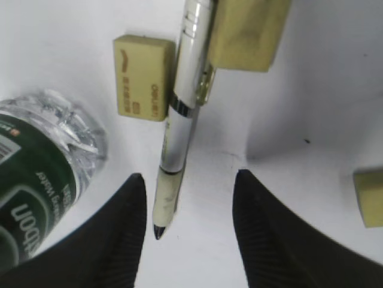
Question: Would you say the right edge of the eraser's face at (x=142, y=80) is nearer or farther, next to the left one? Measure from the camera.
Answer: Nearer.

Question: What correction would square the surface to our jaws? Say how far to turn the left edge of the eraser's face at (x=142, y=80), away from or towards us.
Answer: Turn it 12° towards us.

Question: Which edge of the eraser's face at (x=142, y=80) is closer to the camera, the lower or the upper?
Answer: The upper edge.

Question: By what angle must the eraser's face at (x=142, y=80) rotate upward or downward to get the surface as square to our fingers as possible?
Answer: Turn it 5° upward.

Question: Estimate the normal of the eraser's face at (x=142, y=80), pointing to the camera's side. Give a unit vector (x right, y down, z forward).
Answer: x=-0.18, y=0.51, z=-0.84

